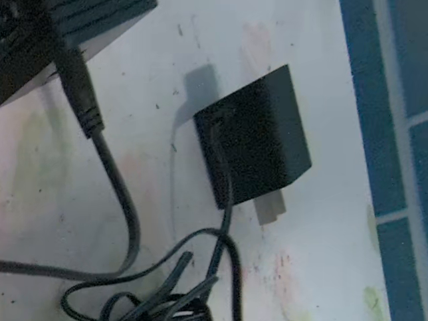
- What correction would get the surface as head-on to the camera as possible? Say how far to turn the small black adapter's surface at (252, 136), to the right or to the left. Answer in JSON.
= {"turn": "right", "degrees": 10}
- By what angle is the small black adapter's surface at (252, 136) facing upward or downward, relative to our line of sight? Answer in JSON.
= {"direction": "down", "degrees": 7}
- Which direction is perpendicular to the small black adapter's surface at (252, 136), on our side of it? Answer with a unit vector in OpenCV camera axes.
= (-0.21, 0.14, -0.97)
